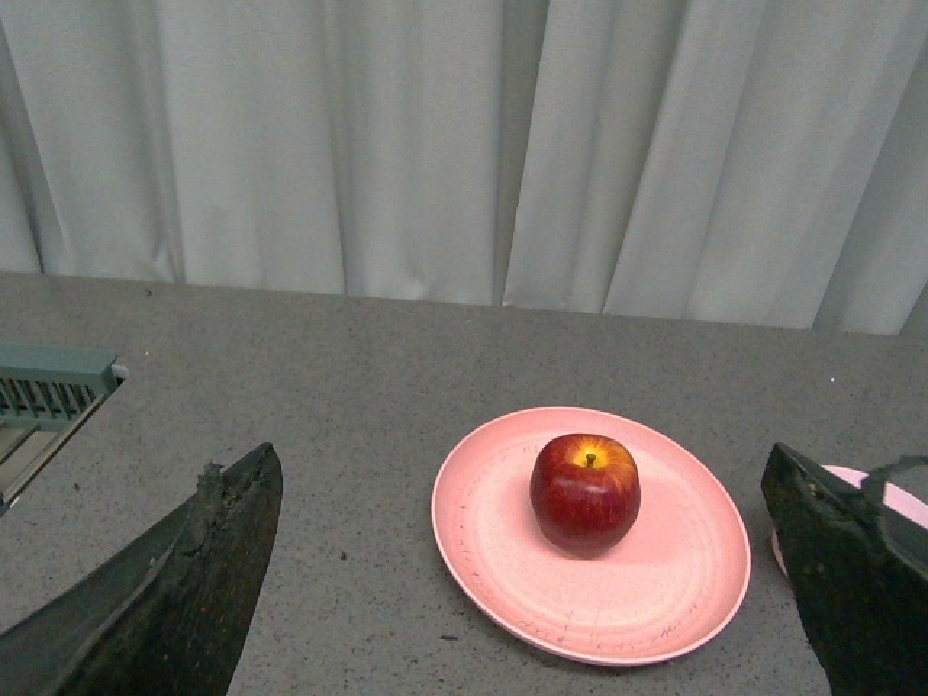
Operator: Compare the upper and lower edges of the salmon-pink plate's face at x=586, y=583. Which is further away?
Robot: Upper
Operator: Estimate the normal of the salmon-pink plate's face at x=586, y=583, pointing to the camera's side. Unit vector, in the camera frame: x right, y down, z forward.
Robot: (0.05, -0.81, -0.59)
